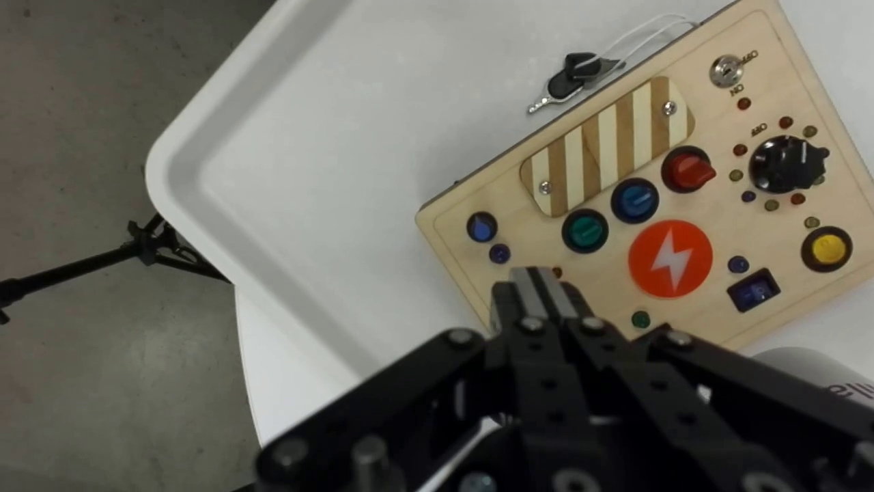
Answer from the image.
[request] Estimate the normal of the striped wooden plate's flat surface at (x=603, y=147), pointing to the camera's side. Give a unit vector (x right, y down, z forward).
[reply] x=-0.11, y=0.16, z=-0.98
